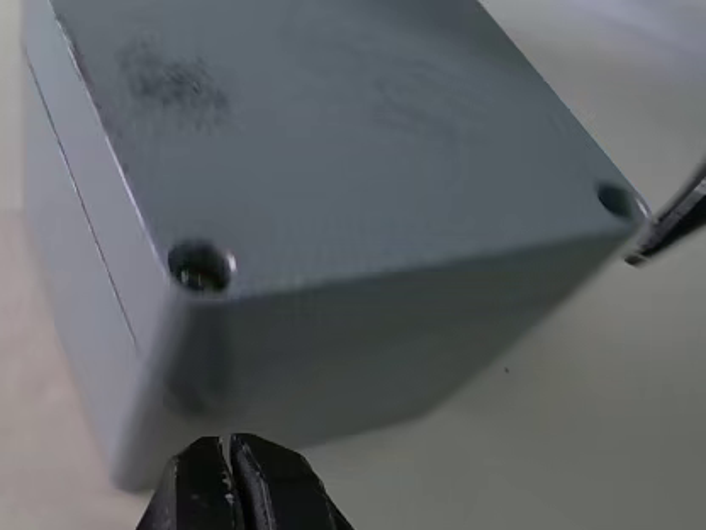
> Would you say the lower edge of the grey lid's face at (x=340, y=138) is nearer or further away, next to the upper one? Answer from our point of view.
Nearer
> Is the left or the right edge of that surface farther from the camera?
The right edge
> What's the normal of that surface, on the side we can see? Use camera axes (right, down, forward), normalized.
[0.41, -0.61, -0.68]
